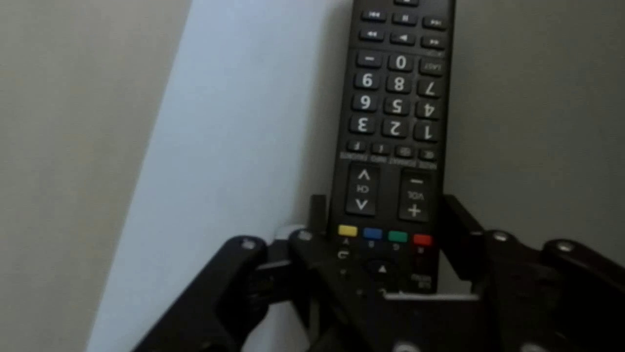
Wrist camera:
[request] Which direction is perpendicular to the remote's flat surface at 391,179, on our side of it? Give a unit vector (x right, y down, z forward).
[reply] (0.00, -0.16, -0.99)
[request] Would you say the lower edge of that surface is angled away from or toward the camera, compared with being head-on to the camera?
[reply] Toward.
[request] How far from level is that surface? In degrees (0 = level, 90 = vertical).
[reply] 5°.
